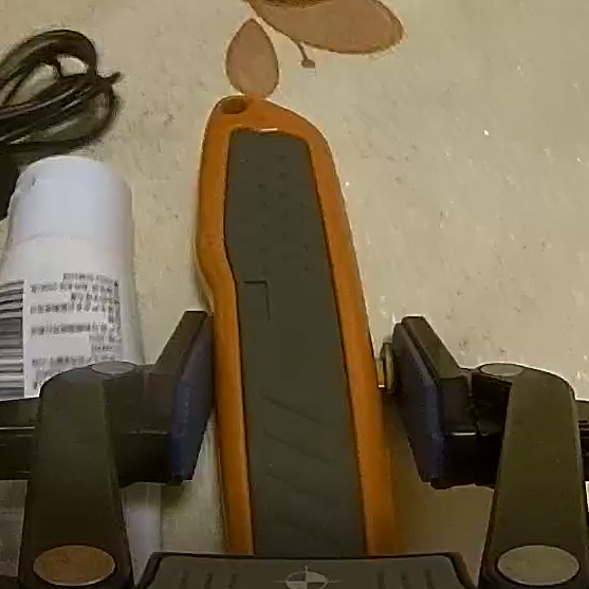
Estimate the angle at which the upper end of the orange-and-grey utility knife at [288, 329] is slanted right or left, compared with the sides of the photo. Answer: Left by 8 degrees
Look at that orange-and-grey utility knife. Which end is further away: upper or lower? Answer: The upper end
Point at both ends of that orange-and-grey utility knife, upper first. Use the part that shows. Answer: [256, 94] and [322, 563]
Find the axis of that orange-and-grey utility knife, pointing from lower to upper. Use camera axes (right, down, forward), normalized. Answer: [-0.12, -0.82, 0.56]
